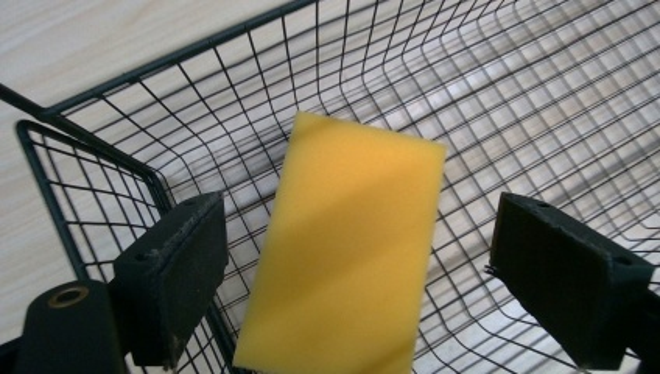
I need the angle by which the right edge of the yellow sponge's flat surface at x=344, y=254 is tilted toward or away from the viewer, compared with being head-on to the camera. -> away by 5°
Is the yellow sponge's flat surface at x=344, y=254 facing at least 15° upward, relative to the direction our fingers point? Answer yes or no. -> yes
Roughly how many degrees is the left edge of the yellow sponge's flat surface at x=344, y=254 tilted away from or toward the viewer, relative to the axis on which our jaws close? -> toward by 3°
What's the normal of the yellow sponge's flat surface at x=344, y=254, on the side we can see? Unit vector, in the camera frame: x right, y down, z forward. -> (0.05, -0.18, -0.98)
